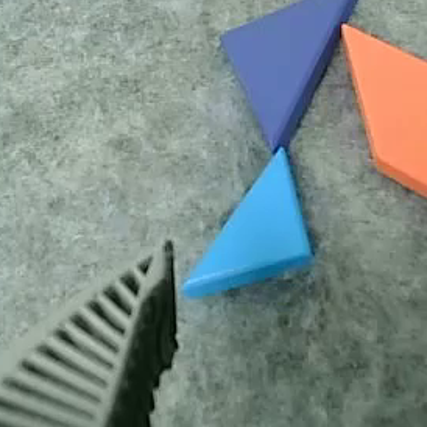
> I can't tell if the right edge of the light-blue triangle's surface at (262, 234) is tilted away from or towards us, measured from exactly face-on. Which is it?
towards us
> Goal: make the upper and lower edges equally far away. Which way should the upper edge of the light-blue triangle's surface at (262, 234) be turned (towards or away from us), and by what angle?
turn it towards us by 25 degrees
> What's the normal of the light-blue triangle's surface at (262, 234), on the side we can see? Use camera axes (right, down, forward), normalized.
x=-0.27, y=-0.45, z=-0.85
